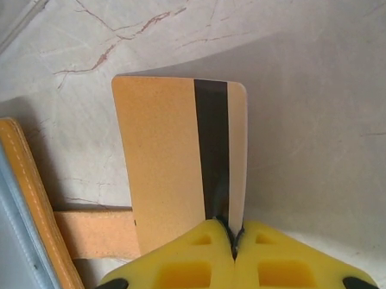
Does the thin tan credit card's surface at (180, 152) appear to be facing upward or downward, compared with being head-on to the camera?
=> downward
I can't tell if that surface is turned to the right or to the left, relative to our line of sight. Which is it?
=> to the left
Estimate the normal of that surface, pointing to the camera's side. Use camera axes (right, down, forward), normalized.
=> (-0.48, 0.36, -0.80)
